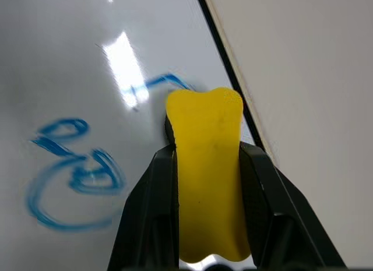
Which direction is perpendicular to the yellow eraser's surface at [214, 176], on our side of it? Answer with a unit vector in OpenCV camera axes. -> [0.06, -0.28, -0.96]
